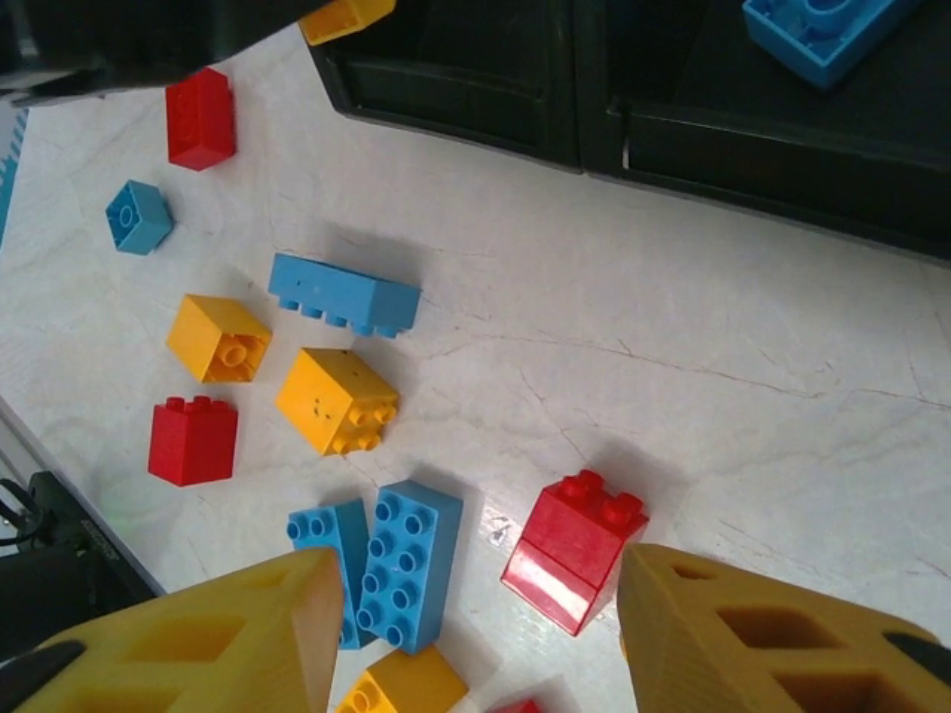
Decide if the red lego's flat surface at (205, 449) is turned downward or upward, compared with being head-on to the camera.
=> down
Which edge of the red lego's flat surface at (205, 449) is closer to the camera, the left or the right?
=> left
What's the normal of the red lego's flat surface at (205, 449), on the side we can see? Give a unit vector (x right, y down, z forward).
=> x=0.84, y=0.16, z=-0.51
